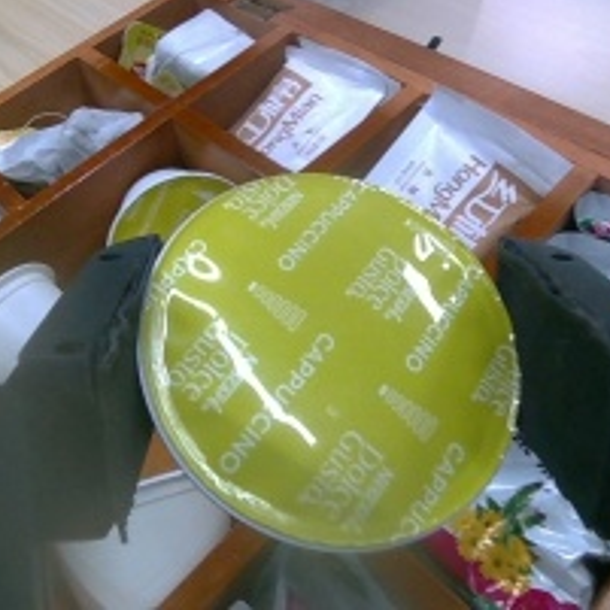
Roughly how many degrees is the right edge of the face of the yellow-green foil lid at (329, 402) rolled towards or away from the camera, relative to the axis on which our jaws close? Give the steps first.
Normal (right, down, forward): [0.15, -0.31, -0.94]
Line between the fingertips: [1.00, 0.00, 0.06]
Result: Away by 5°.
